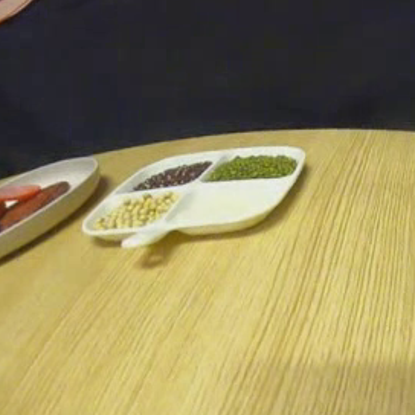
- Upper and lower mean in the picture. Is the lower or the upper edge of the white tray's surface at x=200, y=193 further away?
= Upper
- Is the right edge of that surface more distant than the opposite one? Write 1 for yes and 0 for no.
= 0
